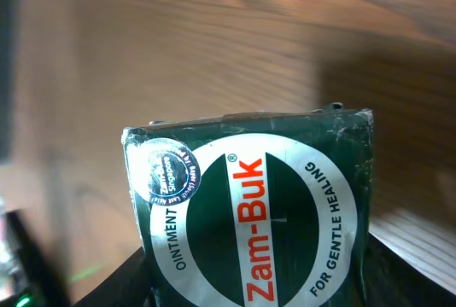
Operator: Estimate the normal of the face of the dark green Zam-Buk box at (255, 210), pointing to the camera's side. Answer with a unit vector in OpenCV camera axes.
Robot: (-0.06, 0.17, -0.98)
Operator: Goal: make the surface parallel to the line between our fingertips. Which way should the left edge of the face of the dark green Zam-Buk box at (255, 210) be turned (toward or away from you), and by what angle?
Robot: turn it 1 degree away from me
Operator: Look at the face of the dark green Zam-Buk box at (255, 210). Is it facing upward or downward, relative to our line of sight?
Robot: downward
